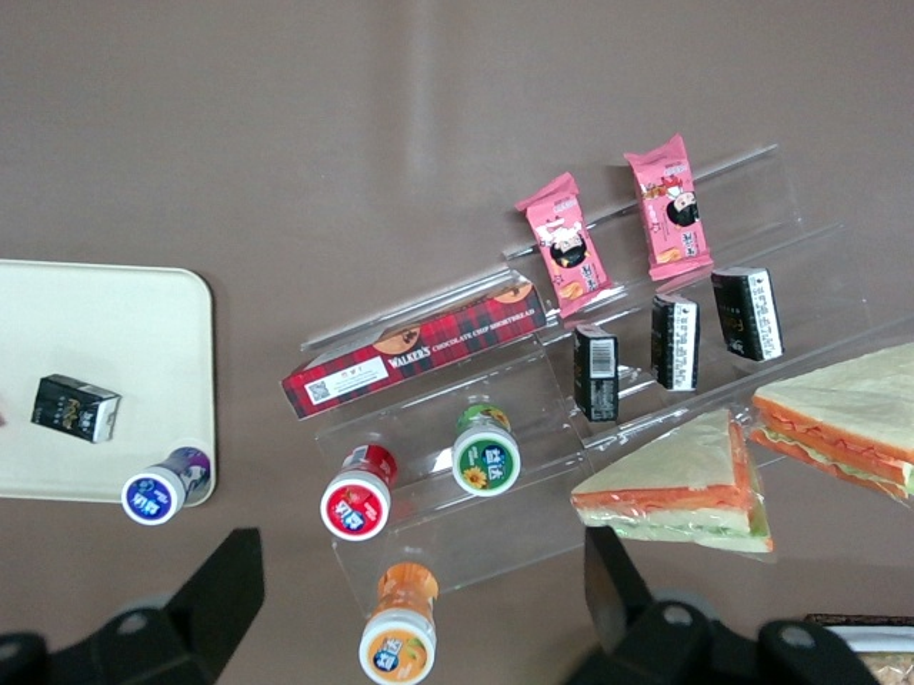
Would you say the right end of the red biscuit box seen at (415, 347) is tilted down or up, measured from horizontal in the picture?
Up.
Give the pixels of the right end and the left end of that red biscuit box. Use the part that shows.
(539, 299) and (287, 397)
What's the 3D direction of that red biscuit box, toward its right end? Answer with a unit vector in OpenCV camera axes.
(0.93, -0.36, -0.07)
